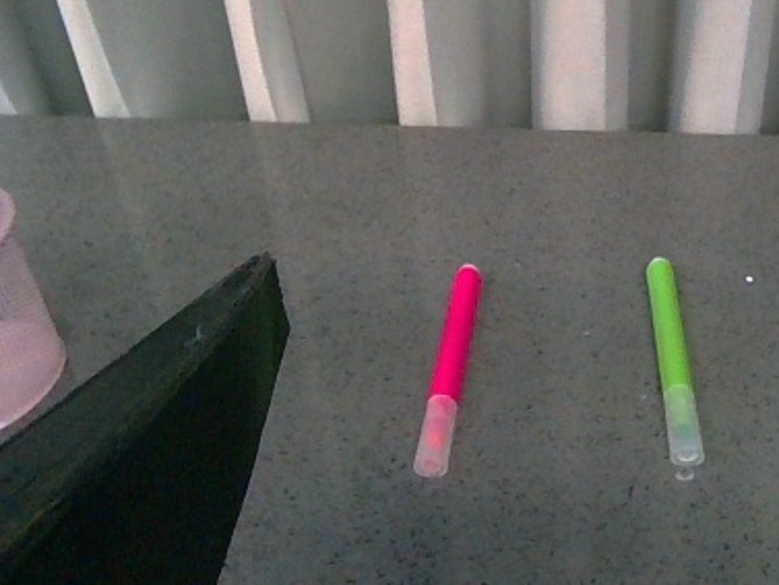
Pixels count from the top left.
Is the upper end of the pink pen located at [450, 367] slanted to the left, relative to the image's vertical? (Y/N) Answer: N
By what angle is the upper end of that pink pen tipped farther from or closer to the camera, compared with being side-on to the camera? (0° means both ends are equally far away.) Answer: 41 deg farther from the camera
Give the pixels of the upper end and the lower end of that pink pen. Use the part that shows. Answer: [471, 265] and [428, 477]
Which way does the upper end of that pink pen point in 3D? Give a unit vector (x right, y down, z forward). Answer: x=0.21, y=-0.68, z=0.70
